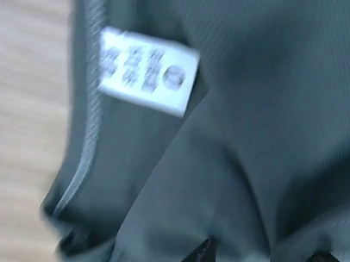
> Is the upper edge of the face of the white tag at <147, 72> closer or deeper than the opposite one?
closer
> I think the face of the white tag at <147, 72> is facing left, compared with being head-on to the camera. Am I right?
yes
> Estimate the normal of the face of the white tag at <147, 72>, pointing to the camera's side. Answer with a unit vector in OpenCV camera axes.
x=-0.21, y=0.40, z=-0.89
